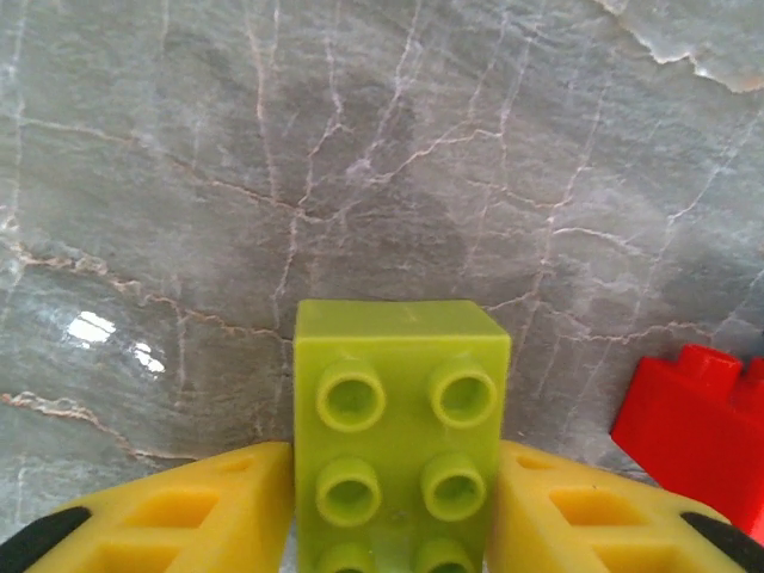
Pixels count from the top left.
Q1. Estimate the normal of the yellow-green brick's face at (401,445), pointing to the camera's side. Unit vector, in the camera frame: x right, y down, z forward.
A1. (0.09, 0.24, -0.97)

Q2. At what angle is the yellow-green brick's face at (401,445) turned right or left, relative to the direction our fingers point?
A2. 6 degrees right

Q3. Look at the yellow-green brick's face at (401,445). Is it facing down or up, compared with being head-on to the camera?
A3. Down

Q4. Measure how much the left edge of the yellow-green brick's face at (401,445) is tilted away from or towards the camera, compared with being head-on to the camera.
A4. 9 degrees towards

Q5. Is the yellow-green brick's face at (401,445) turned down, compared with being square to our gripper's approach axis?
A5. Nope

